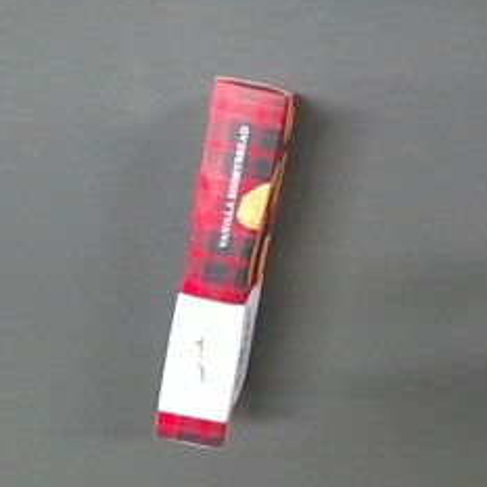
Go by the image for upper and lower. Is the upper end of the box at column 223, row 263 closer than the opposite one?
Yes.
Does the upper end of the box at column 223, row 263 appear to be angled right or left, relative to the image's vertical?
Right.
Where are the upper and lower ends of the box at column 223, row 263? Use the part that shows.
column 255, row 82 and column 192, row 443
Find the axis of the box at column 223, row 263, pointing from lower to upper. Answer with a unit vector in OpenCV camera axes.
(0.18, -0.97, -0.17)
